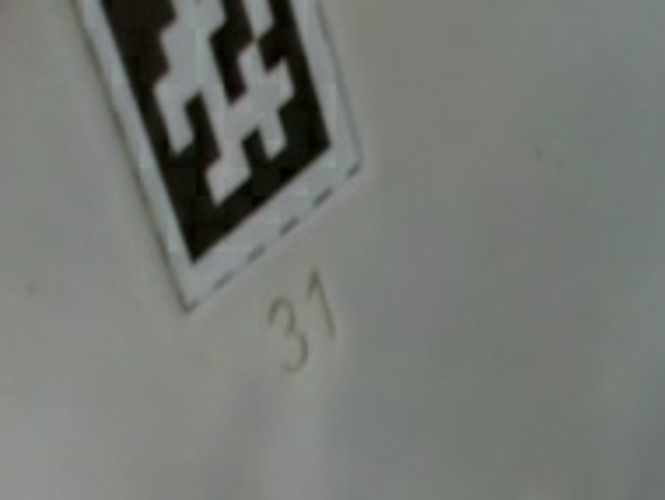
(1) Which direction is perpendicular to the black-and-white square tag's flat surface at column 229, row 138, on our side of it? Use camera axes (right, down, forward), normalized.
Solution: x=-0.05, y=0.22, z=-0.98
